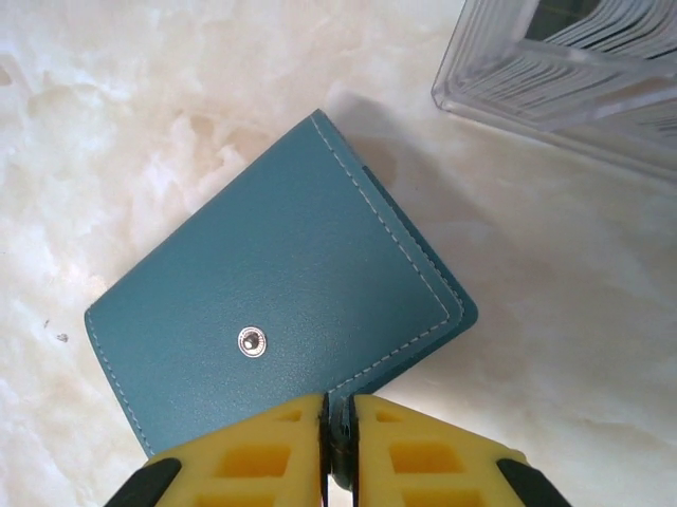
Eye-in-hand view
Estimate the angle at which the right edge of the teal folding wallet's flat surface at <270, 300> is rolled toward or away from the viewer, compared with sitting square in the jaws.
toward the viewer by 18 degrees

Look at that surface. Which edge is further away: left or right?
the left edge

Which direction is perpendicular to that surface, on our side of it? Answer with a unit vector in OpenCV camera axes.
x=-0.30, y=-0.04, z=-0.95

